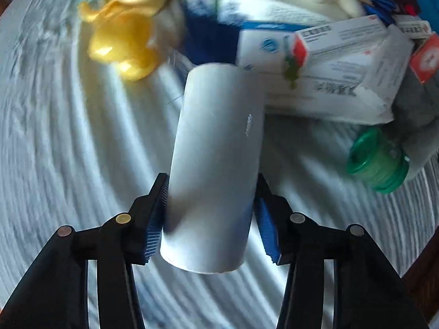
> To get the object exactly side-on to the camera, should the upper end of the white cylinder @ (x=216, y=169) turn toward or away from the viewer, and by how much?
turn it 3 degrees toward the viewer
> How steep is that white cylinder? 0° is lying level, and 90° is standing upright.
5 degrees
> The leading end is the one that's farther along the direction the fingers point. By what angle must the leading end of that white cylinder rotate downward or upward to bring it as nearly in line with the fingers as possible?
turn it 60 degrees downward
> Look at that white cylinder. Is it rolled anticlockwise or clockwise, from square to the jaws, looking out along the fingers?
clockwise
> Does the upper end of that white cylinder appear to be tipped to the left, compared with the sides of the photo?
no
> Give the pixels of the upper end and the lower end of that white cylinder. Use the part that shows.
(x=231, y=64) and (x=198, y=273)
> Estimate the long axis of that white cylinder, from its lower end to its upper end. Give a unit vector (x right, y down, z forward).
[0.15, -0.99, 0.07]
